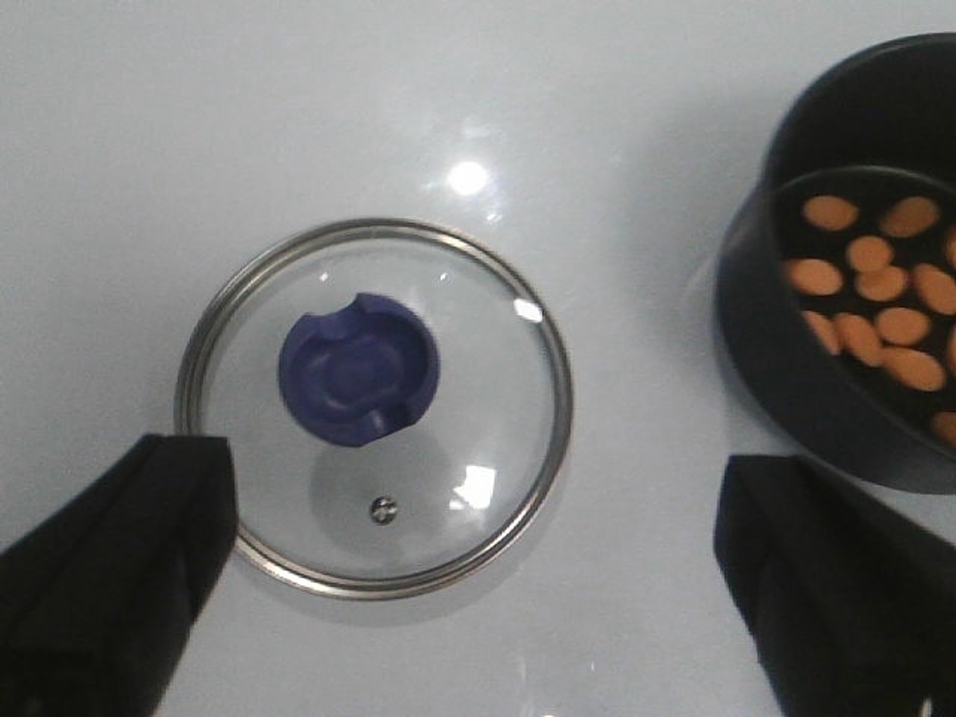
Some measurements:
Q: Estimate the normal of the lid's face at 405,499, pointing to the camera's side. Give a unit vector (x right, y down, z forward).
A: x=-0.01, y=-0.24, z=-0.97
